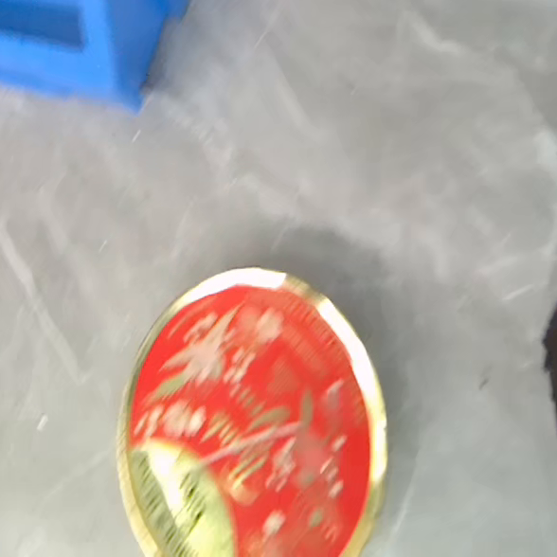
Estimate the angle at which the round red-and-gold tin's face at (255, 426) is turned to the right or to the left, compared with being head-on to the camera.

To the left by 11 degrees.

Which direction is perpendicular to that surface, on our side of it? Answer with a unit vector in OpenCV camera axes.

x=-0.16, y=-0.10, z=-0.98

